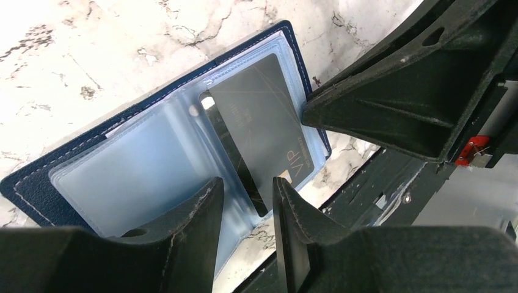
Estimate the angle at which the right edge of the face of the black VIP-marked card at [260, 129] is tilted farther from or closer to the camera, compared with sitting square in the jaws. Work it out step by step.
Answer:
Normal (right, down, forward): x=0.55, y=0.11, z=-0.83
Line between the fingertips: x=1.00, y=0.00, z=0.00
Result: Farther by 33°.
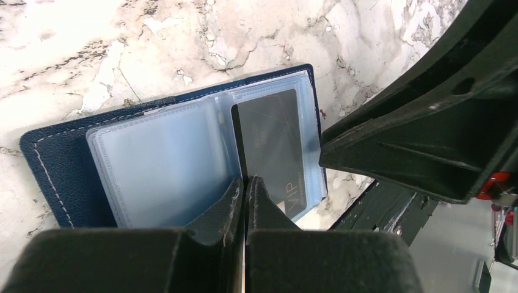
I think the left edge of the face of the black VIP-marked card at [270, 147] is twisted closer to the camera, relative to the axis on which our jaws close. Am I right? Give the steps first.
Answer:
Normal (right, down, forward): x=0.63, y=0.07, z=-0.77
Line between the fingertips: x=1.00, y=0.00, z=0.00
Result: Yes.
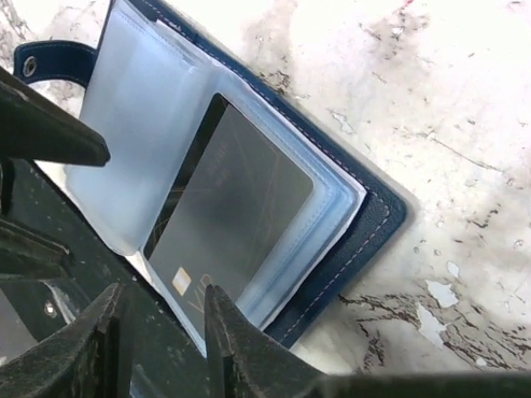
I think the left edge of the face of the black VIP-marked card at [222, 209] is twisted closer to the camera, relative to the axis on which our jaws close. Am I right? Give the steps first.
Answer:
Normal (right, down, forward): x=-0.60, y=0.10, z=-0.79
Line between the fingertips: x=0.99, y=0.00, z=0.16
Result: No.
